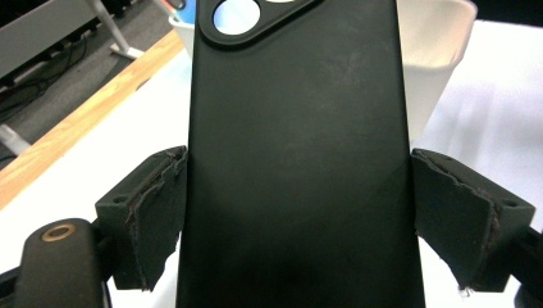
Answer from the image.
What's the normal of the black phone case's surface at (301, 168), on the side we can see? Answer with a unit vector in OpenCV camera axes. [0.00, -0.17, -0.99]
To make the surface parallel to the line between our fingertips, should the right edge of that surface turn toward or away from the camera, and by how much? 0°
